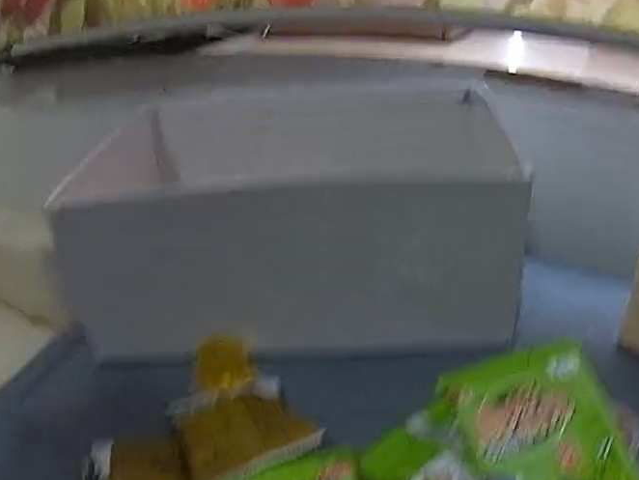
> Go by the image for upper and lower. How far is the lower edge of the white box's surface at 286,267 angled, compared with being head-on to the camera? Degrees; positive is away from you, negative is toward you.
33
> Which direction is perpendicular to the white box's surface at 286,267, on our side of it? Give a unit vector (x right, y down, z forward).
x=-0.06, y=0.50, z=-0.87
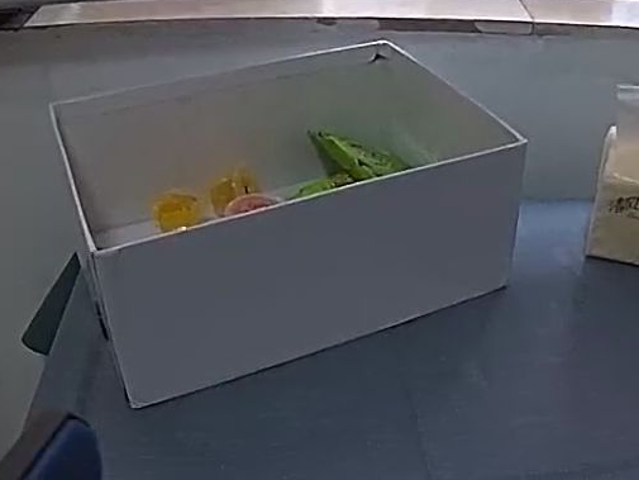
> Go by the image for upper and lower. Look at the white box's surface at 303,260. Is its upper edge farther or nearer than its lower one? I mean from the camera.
nearer
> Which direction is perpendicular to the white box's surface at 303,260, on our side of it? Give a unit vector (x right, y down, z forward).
x=0.42, y=0.52, z=-0.75
